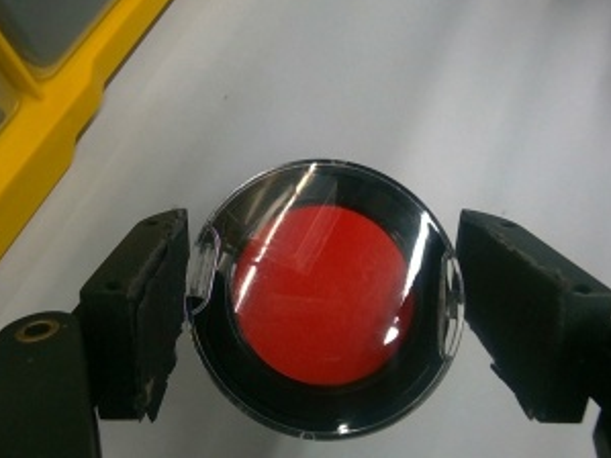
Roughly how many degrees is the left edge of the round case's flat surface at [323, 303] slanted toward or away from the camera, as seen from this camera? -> 6° toward the camera
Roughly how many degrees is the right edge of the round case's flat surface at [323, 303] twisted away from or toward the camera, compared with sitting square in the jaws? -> 1° away from the camera
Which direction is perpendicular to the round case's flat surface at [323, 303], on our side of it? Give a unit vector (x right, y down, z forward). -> [0.06, -0.25, -0.97]
